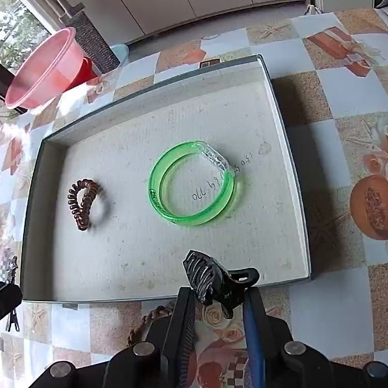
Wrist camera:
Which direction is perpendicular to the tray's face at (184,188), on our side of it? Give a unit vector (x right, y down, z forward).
[-0.37, -0.37, -0.85]
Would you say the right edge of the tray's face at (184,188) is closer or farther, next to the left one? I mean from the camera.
Closer.
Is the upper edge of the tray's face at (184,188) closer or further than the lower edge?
Further.
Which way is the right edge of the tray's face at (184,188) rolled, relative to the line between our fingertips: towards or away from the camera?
Towards the camera.
